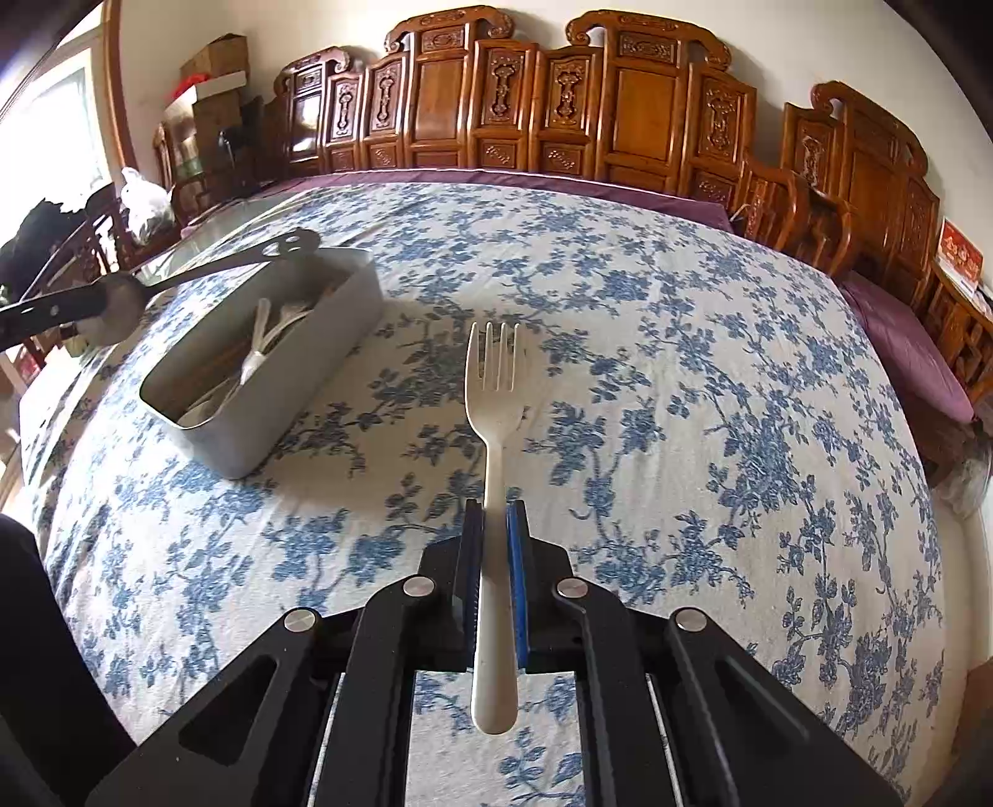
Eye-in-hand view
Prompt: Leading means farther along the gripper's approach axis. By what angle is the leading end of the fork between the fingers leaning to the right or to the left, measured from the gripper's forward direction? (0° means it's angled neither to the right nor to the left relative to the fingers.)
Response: Left by 1 degree

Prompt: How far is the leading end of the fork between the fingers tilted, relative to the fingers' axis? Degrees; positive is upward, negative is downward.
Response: 32

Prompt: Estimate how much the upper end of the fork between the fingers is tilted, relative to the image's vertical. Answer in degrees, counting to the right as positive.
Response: -1

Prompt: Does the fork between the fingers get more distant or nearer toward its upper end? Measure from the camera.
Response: More distant

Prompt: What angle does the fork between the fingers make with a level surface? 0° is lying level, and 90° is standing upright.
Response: 3 degrees

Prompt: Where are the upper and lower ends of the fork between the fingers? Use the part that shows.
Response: 492,322 and 500,734

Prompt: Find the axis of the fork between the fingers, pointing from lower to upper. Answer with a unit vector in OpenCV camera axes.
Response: [-0.02, -0.70, 0.72]

